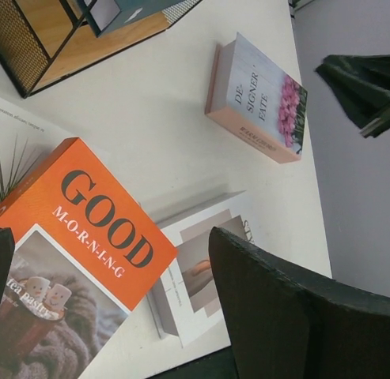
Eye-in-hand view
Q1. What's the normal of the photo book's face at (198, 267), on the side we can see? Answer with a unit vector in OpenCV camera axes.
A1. x=0.70, y=-0.16, z=-0.70

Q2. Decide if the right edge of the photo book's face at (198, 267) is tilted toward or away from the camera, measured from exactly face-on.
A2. Away from the camera.

